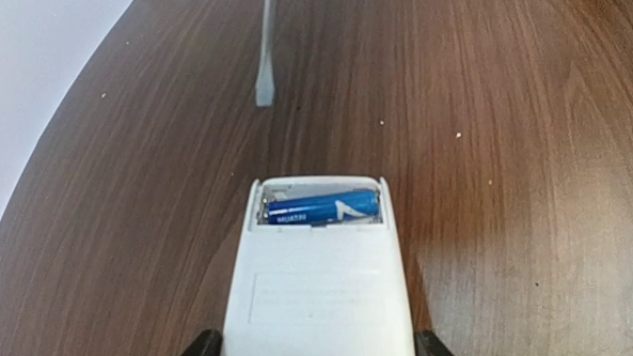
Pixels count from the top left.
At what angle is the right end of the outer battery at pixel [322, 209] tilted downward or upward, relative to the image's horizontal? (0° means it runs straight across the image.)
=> up by 6°
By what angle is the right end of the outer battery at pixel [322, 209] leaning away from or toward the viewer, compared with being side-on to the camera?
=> away by 5°
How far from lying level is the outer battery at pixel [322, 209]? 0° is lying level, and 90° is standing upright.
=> 23°
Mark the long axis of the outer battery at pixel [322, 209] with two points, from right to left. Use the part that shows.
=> [378, 203] and [266, 214]
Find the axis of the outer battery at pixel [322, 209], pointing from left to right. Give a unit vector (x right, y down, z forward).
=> [0.99, -0.09, 0.07]
